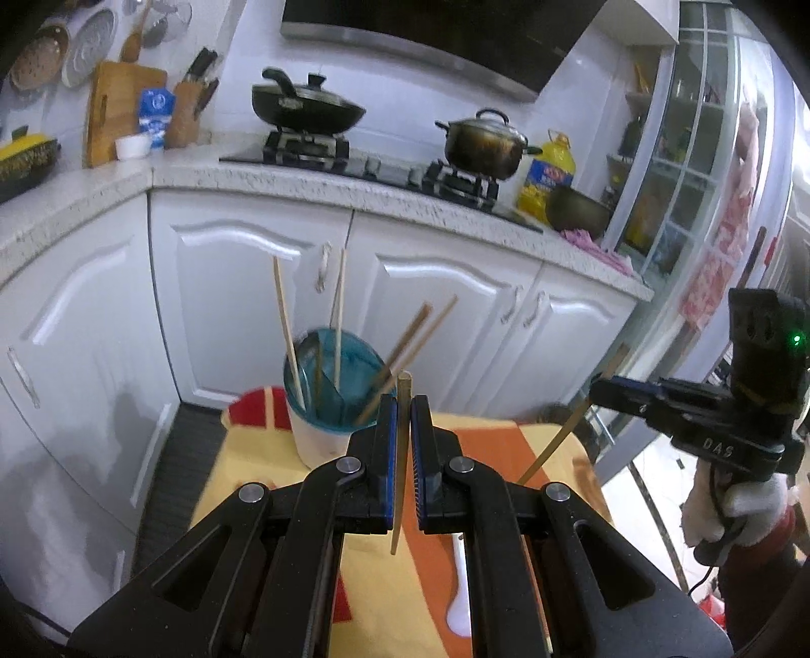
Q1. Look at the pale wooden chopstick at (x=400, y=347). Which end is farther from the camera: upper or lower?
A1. The lower end

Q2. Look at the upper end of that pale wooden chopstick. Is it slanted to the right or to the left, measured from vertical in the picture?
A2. To the right

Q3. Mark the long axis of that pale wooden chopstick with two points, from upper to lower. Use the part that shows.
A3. (x=430, y=303) and (x=371, y=391)

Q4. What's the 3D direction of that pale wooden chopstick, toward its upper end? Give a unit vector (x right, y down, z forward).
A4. (0.53, -0.79, -0.30)

